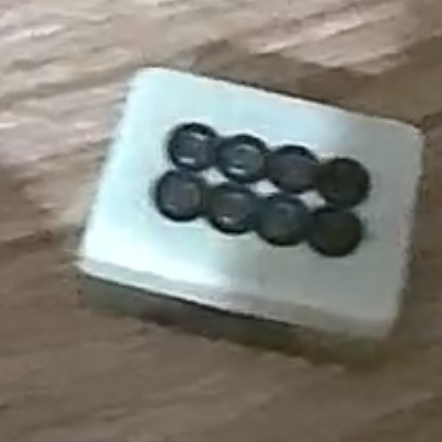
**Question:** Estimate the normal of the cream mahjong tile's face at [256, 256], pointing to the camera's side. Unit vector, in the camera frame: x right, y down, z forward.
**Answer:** x=0.04, y=-0.41, z=-0.91

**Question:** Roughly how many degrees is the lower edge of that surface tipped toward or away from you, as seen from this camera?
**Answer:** Toward by 23 degrees.

